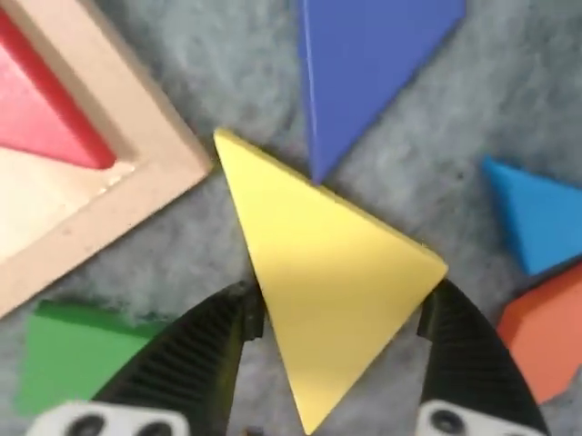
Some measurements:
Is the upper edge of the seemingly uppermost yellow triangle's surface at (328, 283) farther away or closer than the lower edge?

closer

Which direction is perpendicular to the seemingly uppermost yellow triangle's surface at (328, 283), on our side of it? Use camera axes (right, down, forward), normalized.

(-0.02, 0.36, -0.93)

